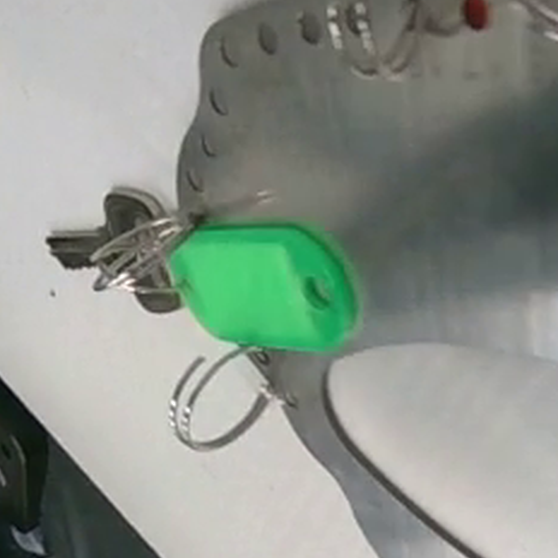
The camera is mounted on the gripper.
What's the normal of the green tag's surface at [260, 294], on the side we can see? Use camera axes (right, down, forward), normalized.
[-0.71, 0.43, -0.56]

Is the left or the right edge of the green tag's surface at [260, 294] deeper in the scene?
left

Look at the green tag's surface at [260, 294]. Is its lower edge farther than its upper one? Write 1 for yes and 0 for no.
1

